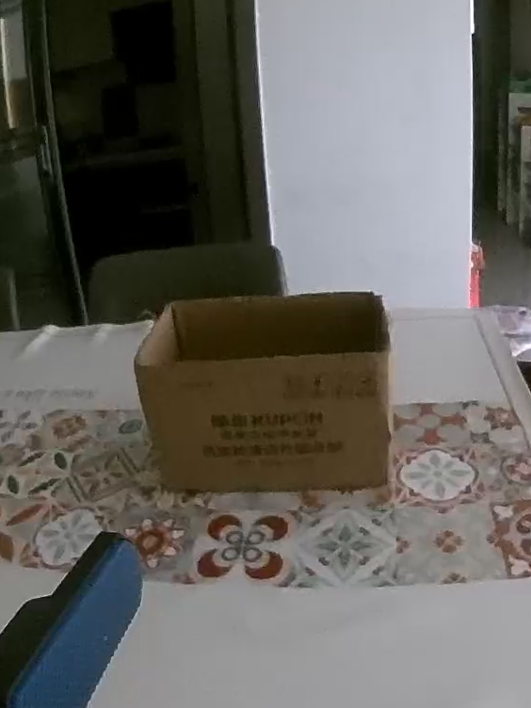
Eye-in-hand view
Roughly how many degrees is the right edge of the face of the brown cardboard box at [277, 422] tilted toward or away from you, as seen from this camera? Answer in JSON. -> {"direction": "toward", "degrees": 6}
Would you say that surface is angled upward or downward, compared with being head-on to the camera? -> down
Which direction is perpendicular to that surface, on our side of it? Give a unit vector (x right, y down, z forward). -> (-0.11, 0.47, -0.87)
